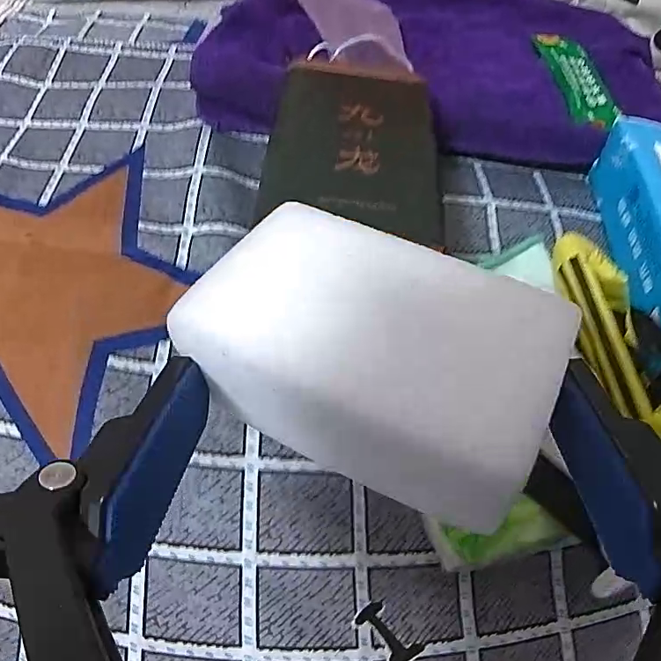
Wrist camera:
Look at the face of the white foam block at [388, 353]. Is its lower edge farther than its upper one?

no

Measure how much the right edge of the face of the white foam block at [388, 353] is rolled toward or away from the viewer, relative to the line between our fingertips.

away by 2°

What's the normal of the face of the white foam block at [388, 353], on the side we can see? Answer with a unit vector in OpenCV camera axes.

[-0.03, -0.54, -0.84]

